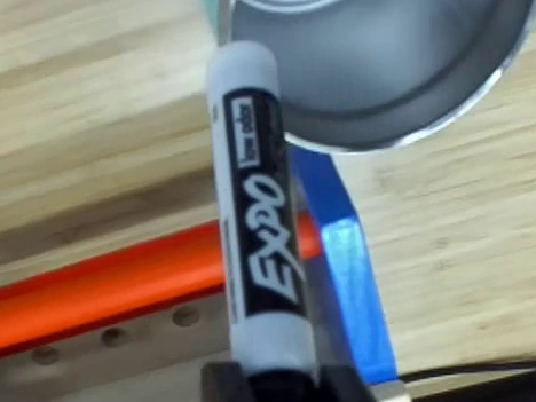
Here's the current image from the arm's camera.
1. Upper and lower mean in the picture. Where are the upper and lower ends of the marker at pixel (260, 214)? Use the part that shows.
(241, 41) and (278, 379)
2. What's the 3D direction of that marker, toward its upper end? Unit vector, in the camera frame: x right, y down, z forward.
x=-0.10, y=-0.76, z=0.64
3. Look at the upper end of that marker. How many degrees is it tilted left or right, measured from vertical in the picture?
6° left
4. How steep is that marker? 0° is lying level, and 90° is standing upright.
75°
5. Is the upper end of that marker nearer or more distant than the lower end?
More distant
